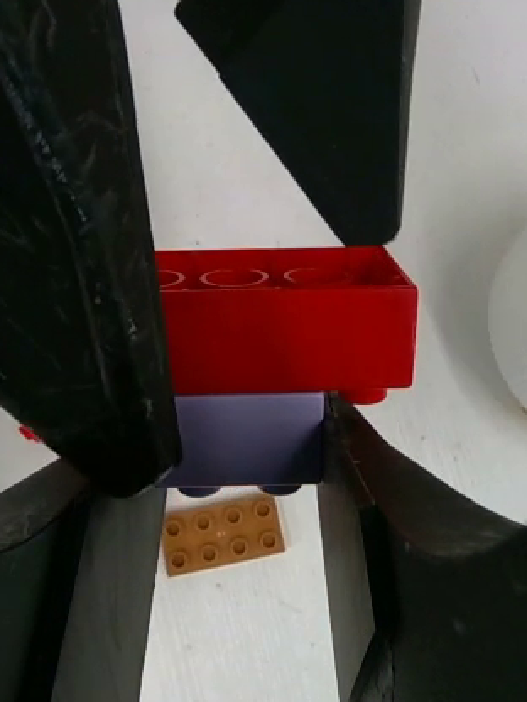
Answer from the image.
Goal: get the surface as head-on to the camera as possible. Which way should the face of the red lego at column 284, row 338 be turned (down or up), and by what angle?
Turn it up by 19°
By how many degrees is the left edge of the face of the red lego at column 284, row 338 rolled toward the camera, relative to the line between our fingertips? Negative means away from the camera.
0
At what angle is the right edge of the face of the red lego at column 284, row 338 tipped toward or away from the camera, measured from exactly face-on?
Away by 2°
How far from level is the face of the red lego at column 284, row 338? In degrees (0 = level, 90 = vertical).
32°
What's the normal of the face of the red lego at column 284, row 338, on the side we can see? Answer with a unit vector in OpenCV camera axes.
(0.00, 0.34, -0.94)
